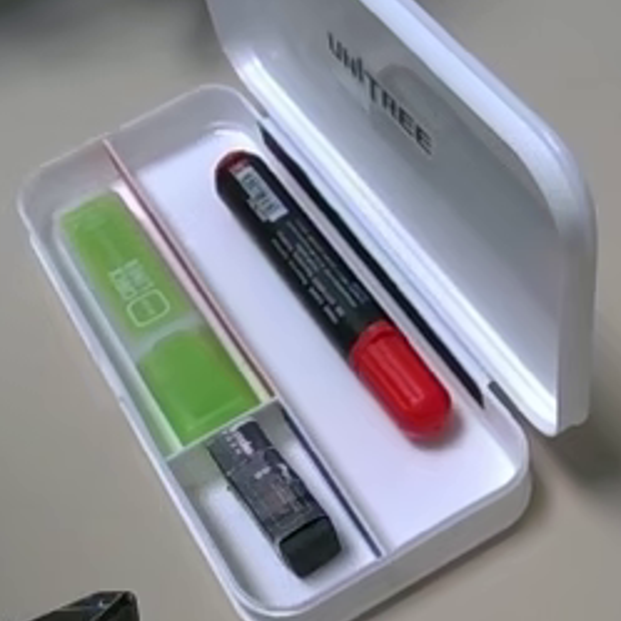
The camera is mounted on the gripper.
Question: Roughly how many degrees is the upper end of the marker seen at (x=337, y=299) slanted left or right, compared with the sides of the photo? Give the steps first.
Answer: Ends: upper (x=225, y=158); lower (x=441, y=431)
Result: 38° left.

